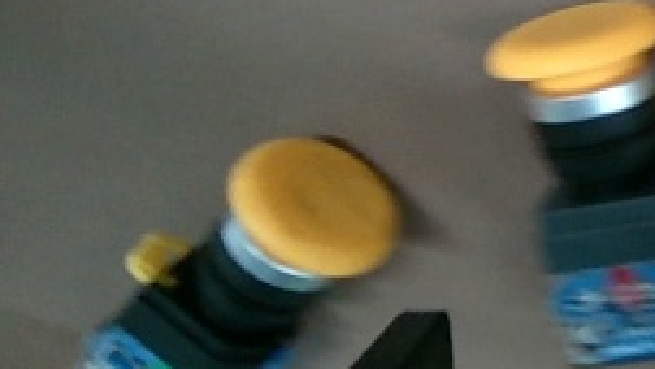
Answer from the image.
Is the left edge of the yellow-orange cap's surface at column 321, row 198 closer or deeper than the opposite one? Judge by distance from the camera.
Closer.
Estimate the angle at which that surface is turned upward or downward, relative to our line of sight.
Upward by 34°.
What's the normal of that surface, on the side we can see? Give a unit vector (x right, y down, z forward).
x=0.37, y=-0.53, z=-0.76
